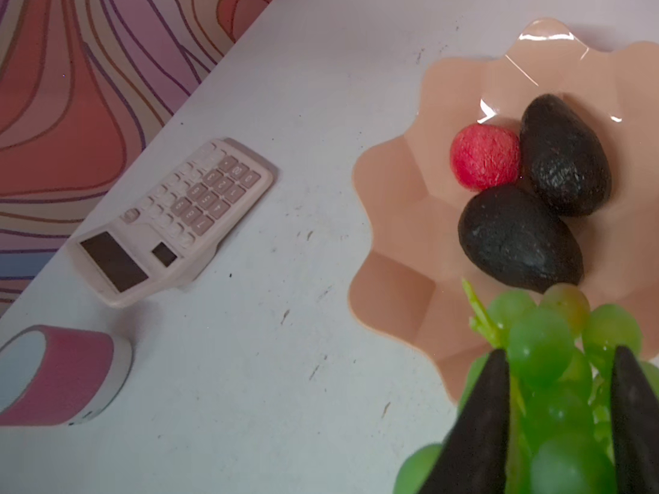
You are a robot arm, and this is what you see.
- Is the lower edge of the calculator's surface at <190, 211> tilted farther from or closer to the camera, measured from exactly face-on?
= Closer
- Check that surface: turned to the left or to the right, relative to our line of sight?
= Left
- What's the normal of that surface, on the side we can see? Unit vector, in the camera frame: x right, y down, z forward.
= (-0.53, -0.45, -0.72)
